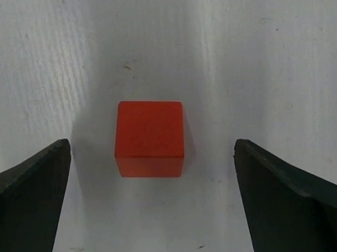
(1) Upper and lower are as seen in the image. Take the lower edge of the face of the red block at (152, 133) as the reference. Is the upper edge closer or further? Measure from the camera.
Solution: Further.
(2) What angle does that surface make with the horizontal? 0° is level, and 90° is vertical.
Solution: 42 degrees.
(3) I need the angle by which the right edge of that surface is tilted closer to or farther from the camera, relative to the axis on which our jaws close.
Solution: 0 degrees.
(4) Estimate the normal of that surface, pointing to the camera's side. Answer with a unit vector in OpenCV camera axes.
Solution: x=0.03, y=-0.42, z=-0.91
